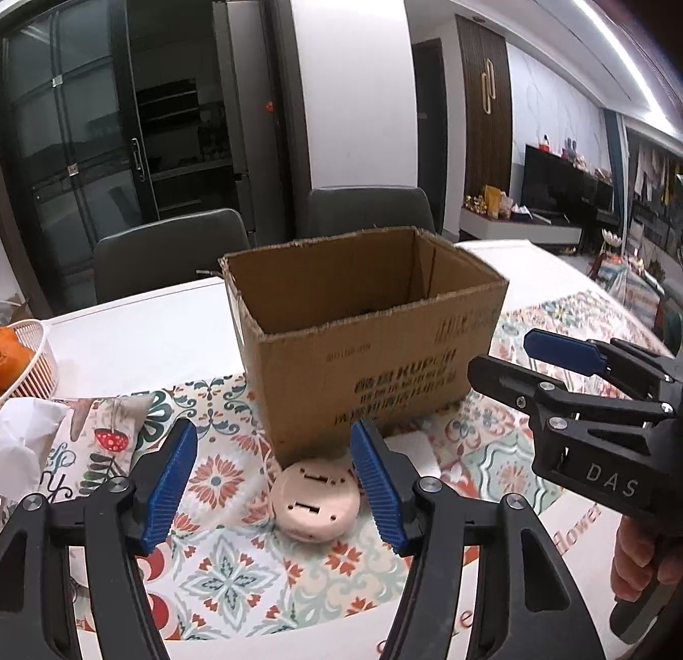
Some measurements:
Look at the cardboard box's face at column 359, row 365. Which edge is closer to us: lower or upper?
upper
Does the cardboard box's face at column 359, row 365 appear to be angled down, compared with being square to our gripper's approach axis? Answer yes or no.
yes
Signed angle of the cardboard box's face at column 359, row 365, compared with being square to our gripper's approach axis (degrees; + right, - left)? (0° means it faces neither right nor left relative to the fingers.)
16
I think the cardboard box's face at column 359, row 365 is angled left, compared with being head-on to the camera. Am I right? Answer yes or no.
no
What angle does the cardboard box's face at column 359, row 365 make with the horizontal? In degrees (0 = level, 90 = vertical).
90 deg
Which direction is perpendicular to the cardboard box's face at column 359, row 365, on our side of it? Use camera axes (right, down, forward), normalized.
(0.42, 0.55, -0.72)
